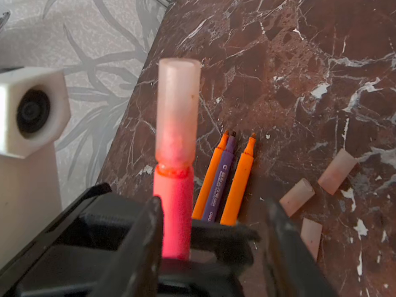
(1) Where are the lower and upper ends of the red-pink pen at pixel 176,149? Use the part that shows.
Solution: 174,260 and 178,58
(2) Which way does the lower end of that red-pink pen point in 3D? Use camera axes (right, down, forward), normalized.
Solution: [-0.02, 0.93, 0.38]
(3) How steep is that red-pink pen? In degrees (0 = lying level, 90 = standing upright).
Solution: 31 deg.
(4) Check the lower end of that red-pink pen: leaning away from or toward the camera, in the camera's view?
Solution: Away from the camera.
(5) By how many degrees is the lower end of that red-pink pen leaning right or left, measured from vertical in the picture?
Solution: 1 deg left.
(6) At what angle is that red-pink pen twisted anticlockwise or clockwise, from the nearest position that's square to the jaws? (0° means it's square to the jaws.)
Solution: 2 deg clockwise.
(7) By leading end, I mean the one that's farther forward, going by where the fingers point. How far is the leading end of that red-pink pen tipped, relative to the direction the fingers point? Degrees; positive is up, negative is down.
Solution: 67
